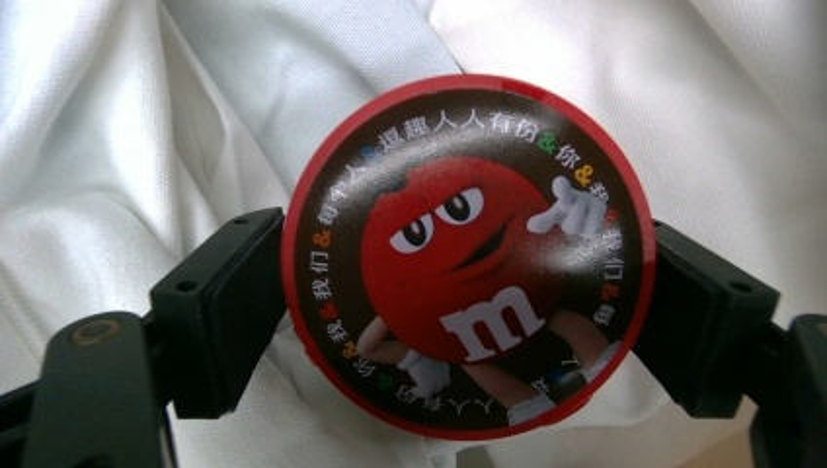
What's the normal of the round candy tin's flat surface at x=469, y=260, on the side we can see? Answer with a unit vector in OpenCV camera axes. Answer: (-0.03, 0.12, -0.99)
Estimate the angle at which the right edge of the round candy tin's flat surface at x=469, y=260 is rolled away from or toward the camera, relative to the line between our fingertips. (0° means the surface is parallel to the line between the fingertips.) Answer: 2° toward the camera
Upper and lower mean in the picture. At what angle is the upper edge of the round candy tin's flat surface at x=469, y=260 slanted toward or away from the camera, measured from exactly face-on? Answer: 10° toward the camera
